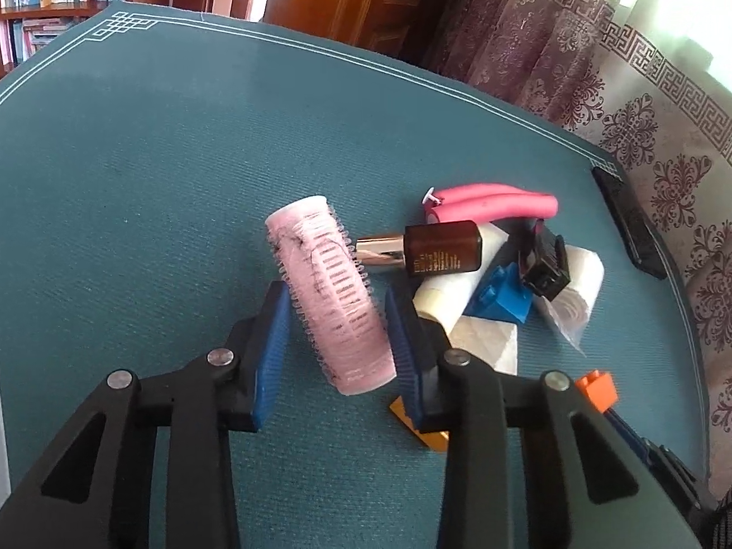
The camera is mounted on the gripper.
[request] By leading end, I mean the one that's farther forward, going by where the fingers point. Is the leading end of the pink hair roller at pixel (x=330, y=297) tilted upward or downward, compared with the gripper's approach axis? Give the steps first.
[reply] Ends: upper (x=291, y=203); lower (x=371, y=390)
Axis, lower to upper (right, down, forward): (-0.40, -0.91, 0.04)
Fingers: (-0.09, -0.45, 0.89)
Result: up
